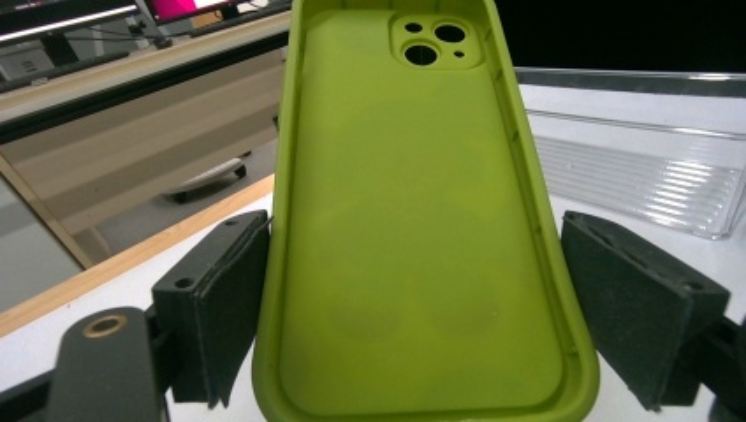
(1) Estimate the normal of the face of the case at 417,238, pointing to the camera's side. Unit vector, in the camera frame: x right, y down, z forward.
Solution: [0.02, -0.42, -0.91]
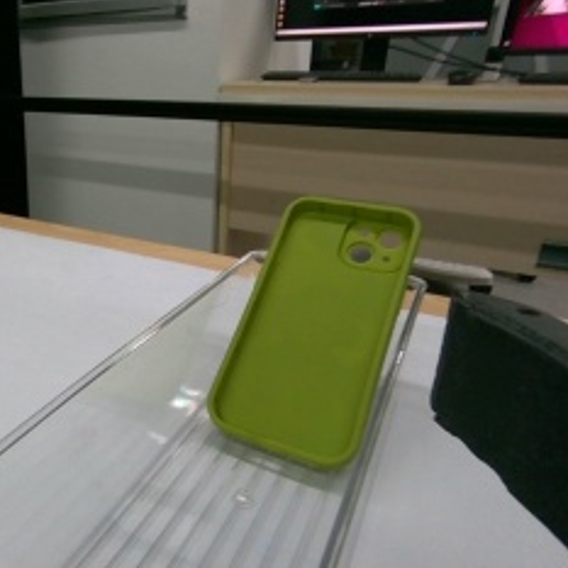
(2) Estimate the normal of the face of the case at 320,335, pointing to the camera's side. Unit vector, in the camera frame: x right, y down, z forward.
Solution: [-0.07, -0.51, -0.86]
